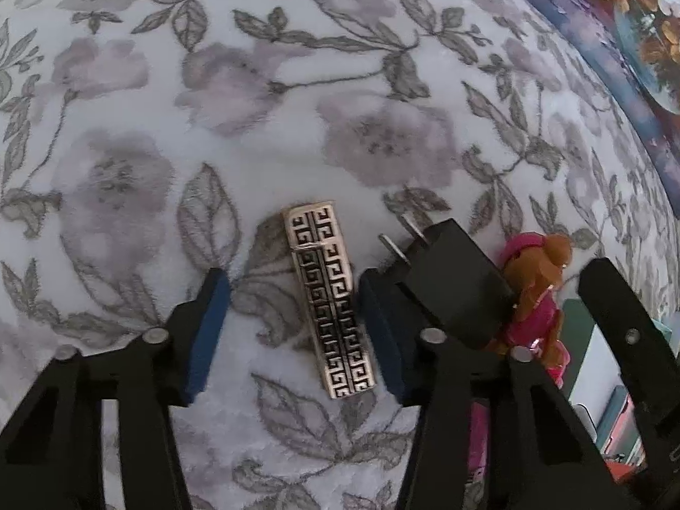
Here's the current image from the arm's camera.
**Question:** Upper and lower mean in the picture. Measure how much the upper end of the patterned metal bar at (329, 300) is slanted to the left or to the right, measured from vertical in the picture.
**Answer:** 14 degrees left

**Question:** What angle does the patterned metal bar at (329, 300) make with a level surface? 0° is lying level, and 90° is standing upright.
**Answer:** 2 degrees

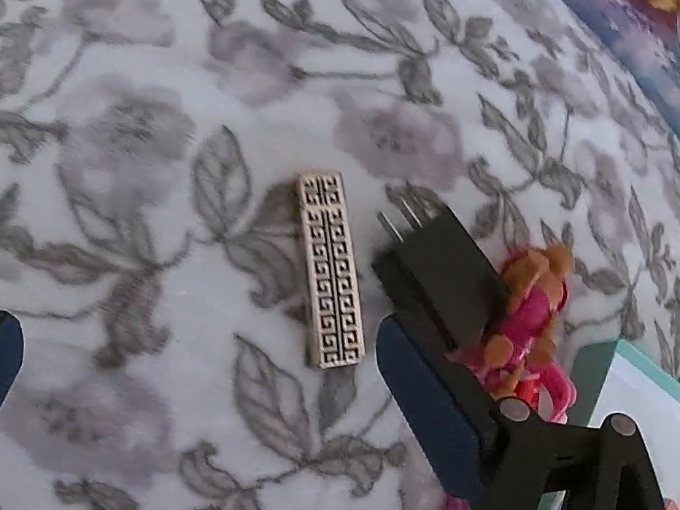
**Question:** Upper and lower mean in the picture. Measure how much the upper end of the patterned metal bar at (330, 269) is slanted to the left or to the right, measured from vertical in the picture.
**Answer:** 6 degrees left

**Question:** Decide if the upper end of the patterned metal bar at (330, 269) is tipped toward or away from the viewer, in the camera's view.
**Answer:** away

